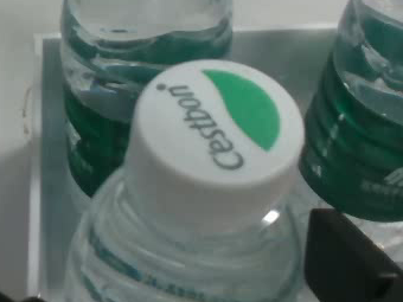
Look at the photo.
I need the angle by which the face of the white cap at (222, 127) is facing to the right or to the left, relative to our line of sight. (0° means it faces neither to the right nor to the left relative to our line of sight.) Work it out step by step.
Normal (right, down, forward): [0.07, -0.55, -0.83]
Result: to the right by 6 degrees
